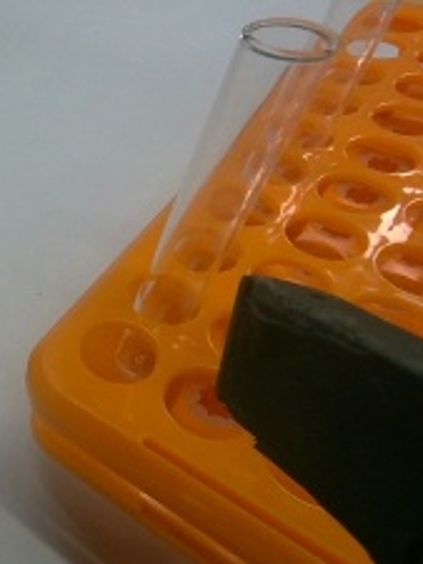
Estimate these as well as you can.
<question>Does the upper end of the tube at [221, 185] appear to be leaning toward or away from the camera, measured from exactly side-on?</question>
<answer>toward the camera</answer>
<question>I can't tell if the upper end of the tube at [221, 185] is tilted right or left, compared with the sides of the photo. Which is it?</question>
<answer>right</answer>
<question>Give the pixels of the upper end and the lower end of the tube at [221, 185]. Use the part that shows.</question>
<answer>[297, 19] and [158, 323]</answer>
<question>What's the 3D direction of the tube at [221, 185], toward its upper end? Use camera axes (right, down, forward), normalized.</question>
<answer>(0.31, -0.67, -0.68)</answer>
